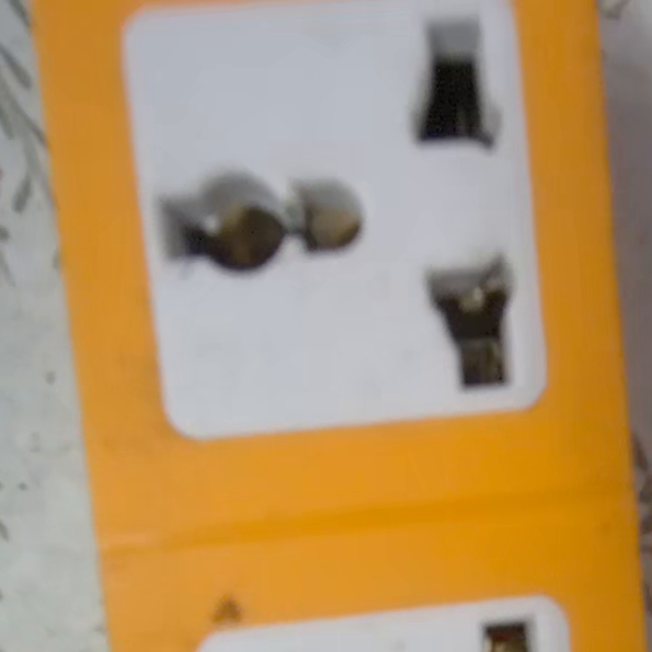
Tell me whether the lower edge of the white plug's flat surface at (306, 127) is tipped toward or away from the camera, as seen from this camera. toward the camera
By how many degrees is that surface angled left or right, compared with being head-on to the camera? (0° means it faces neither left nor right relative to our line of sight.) left by 9 deg
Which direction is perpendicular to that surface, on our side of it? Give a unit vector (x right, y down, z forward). x=-0.12, y=-0.34, z=-0.93
